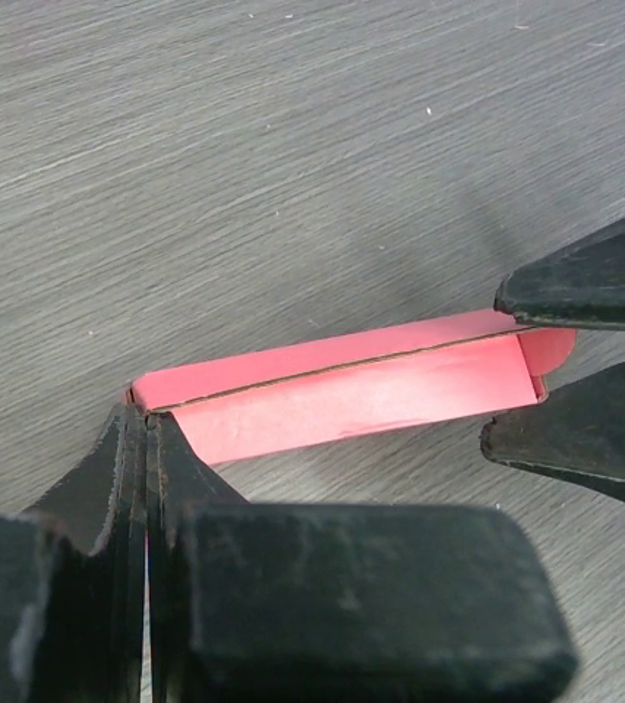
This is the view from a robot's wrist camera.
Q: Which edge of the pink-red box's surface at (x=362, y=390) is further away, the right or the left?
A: right
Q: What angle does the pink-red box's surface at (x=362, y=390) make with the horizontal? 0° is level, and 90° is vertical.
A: 25°
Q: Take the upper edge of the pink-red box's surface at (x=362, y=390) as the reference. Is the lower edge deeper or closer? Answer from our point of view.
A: deeper
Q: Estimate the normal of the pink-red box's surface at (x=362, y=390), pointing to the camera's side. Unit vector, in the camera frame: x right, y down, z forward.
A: x=0.43, y=0.14, z=-0.89
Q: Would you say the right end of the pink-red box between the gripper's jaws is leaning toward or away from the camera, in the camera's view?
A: away
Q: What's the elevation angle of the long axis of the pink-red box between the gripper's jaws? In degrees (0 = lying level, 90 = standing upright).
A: 2°
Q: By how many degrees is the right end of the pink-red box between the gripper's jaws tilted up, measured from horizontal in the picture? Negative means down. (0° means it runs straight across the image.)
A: 11
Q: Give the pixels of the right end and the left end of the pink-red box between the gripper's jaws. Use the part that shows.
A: (x=578, y=341) and (x=130, y=430)
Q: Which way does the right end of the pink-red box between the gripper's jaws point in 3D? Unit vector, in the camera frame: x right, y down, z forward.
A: x=0.90, y=-0.17, z=0.40
